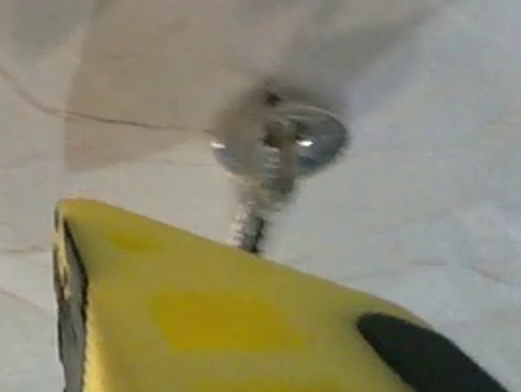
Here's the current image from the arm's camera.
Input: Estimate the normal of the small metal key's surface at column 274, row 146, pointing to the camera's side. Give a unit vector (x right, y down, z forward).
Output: x=0.23, y=0.75, z=-0.62
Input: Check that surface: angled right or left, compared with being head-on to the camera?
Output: right
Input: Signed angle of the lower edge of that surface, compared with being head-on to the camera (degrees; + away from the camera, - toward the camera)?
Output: 47
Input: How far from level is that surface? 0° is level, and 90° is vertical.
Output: 5 deg
